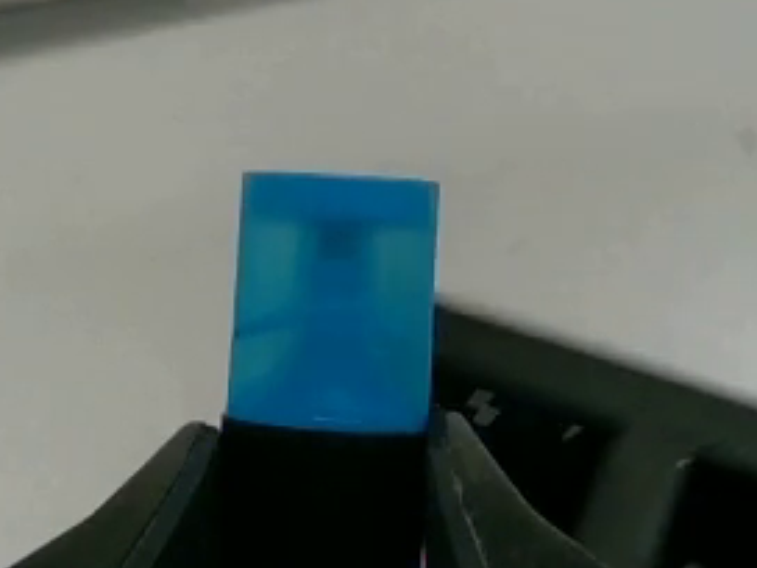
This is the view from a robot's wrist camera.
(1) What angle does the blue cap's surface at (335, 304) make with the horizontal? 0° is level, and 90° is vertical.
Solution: 25 degrees.
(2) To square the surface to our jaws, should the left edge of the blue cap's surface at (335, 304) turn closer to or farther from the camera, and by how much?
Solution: Turn it 1 degree closer to the camera.
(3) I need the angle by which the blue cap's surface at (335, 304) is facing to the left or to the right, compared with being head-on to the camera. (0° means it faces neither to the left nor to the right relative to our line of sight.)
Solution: 4 degrees left.
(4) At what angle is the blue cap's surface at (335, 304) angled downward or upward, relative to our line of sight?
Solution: 5 degrees up.
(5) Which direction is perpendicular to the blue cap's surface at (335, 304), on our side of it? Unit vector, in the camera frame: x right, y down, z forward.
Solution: (-0.02, -0.11, -0.99)
